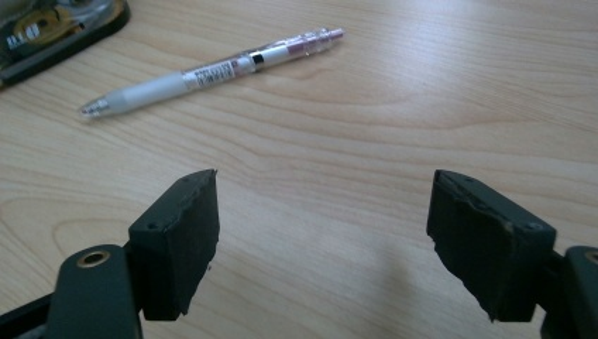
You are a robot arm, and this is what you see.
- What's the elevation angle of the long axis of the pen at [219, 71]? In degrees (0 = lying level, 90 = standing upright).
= 0°
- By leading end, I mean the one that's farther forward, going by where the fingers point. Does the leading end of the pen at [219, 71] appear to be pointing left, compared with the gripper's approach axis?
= no
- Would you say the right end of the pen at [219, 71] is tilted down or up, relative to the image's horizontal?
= up
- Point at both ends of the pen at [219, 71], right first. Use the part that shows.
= [343, 33] and [81, 114]
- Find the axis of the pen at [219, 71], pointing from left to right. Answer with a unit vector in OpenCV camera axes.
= x=0.91, y=-0.36, z=0.21
